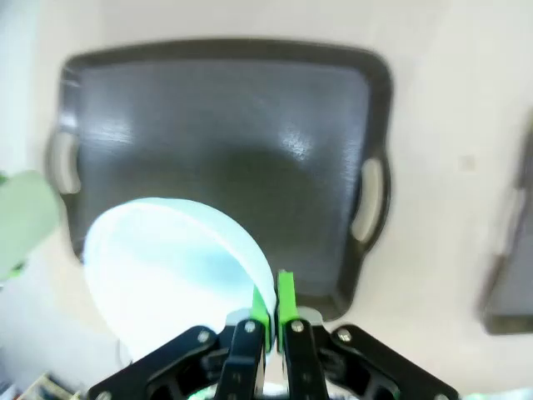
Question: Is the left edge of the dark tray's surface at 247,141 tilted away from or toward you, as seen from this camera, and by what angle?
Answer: away from me by 20 degrees

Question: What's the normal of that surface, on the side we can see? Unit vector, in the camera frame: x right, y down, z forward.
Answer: (-0.29, 0.27, -0.92)

